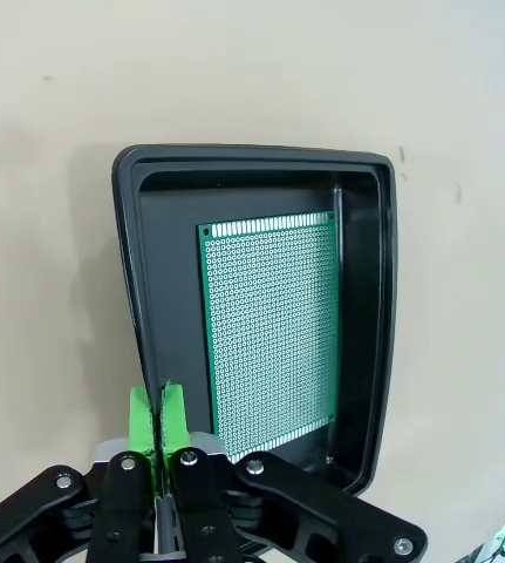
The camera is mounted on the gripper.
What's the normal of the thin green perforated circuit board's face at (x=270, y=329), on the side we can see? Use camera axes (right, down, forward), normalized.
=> [0.53, 0.15, -0.83]
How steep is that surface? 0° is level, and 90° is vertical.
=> 7°.
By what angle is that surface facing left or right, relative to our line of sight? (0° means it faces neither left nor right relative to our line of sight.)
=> Right by 35°.
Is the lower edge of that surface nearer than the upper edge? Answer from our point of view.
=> No.
